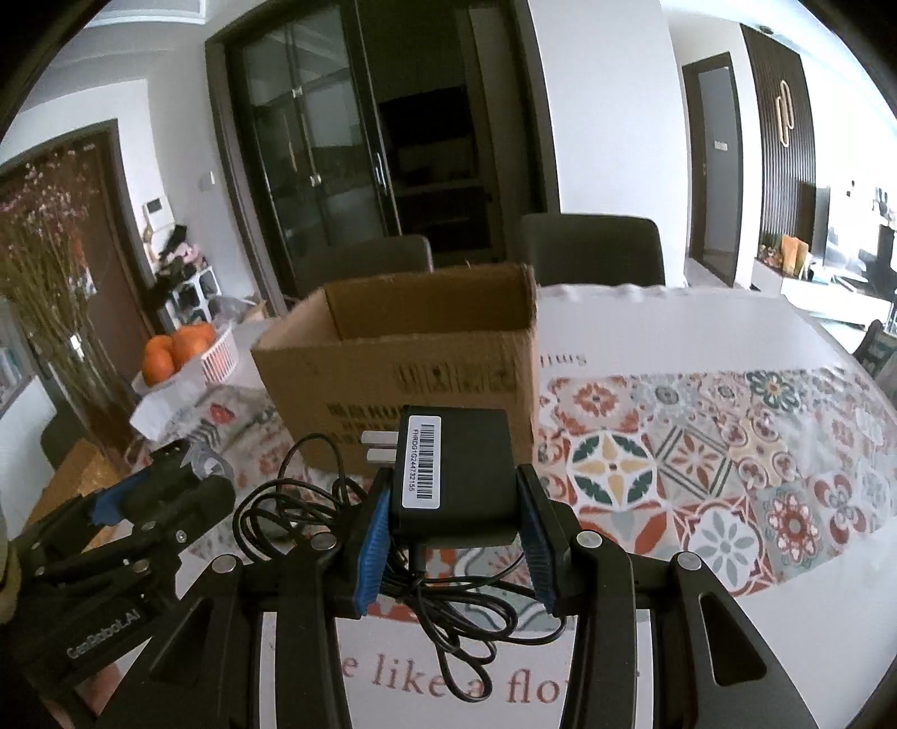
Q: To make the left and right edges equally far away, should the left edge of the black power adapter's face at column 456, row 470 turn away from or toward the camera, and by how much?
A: turn it 2° away from the camera
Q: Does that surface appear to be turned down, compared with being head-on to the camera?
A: no
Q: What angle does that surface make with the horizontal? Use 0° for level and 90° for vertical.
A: 13°
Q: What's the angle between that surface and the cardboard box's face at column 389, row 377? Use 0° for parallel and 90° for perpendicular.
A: 83°
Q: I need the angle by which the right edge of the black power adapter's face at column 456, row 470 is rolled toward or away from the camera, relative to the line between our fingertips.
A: 1° away from the camera
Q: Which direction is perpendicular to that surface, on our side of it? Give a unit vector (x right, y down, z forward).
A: [0.01, -0.75, -0.67]
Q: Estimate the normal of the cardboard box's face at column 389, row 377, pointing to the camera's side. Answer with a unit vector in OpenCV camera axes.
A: [-0.20, 0.55, -0.81]
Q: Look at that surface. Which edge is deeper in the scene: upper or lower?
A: the lower edge
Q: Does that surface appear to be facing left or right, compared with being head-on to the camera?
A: left
